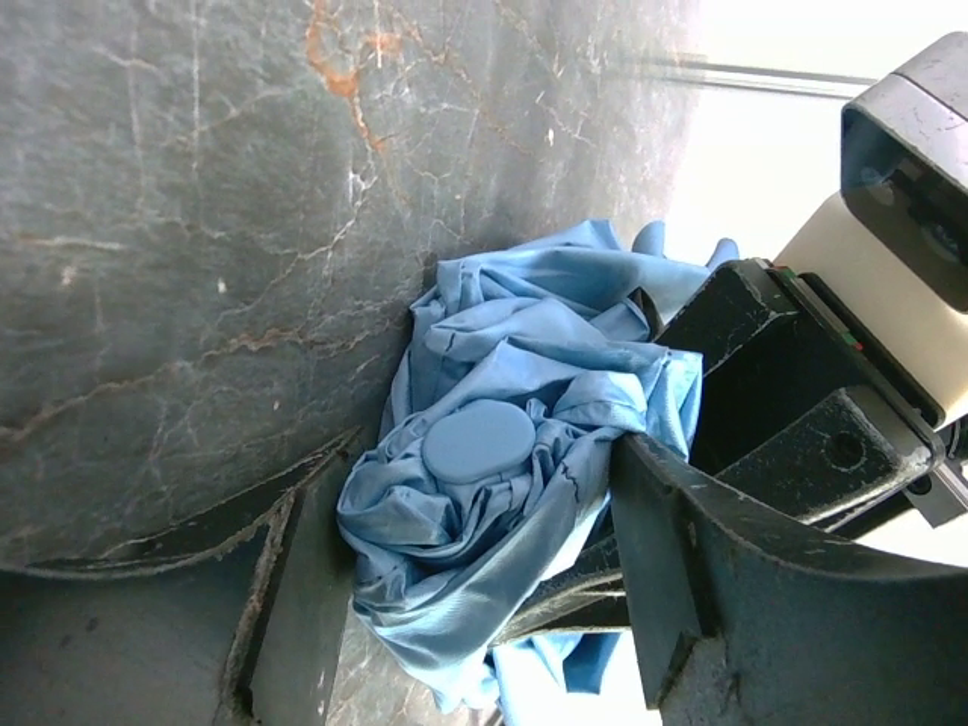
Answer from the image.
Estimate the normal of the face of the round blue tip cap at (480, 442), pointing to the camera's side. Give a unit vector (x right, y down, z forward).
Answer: x=0.01, y=-0.60, z=-0.80
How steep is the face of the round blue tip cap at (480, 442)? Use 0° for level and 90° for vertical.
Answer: 83°
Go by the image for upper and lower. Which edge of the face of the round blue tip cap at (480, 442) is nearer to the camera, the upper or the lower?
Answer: lower
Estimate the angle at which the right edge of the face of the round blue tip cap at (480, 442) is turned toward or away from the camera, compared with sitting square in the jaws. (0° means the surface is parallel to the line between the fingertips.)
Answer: 1° away
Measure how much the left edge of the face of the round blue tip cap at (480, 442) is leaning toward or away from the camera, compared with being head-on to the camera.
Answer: 0°
